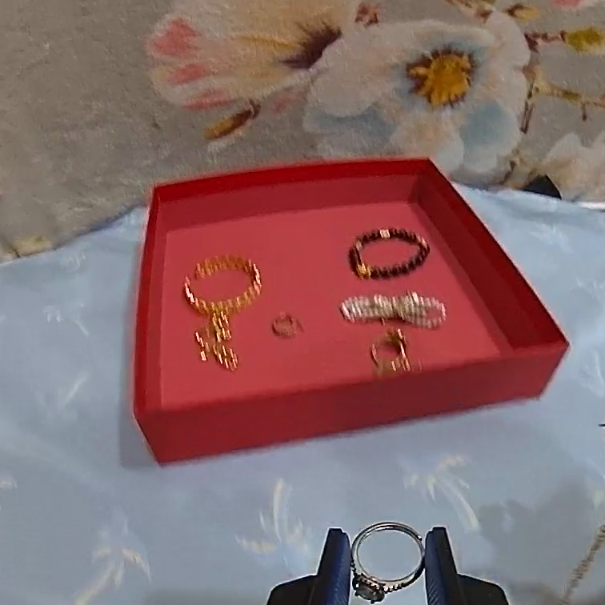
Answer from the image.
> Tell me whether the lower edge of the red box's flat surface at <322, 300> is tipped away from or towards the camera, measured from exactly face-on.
towards
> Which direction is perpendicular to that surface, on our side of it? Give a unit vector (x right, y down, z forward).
x=-0.02, y=-0.74, z=-0.67
